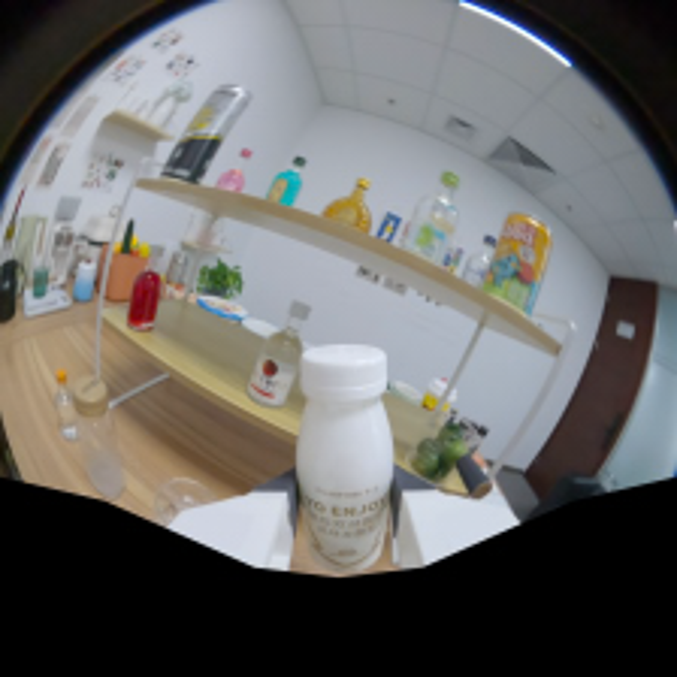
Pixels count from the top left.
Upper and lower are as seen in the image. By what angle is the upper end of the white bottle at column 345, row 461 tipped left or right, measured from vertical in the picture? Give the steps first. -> Ends: upper column 337, row 345; lower column 352, row 572
Result: 4° left
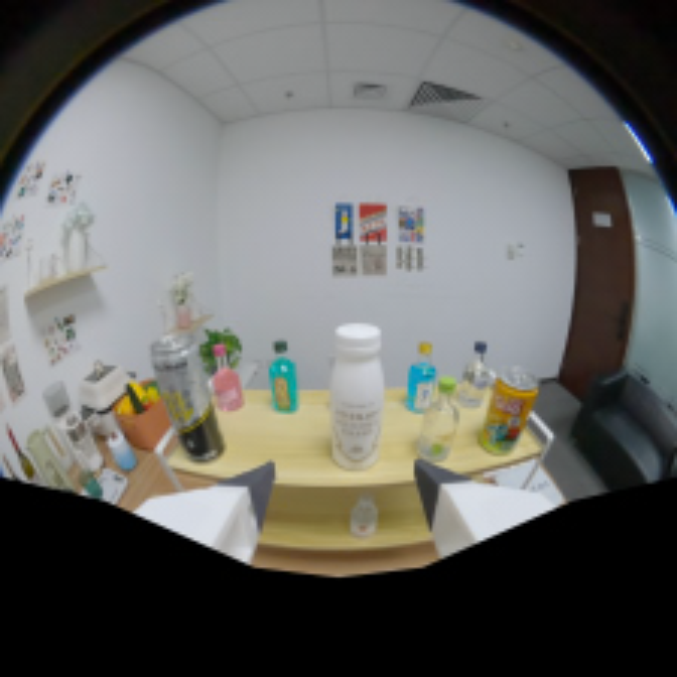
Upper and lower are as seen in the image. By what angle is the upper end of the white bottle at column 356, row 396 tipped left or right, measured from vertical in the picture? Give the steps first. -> Ends: upper column 358, row 324; lower column 353, row 467
Result: 2° right
